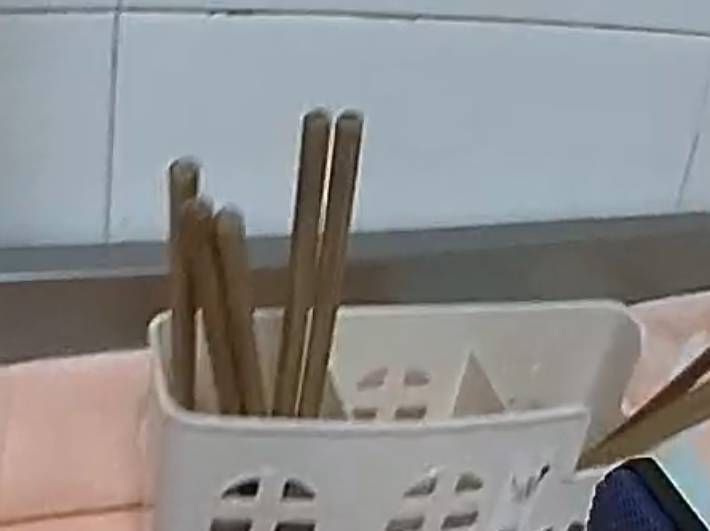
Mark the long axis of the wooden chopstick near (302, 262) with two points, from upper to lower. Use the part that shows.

(318, 108) and (283, 416)

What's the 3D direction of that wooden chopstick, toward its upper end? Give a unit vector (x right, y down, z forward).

[0.12, -0.78, -0.61]

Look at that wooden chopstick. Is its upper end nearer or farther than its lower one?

nearer

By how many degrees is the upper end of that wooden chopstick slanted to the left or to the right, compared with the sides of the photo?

6 deg right

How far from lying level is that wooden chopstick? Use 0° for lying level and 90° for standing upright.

82 deg

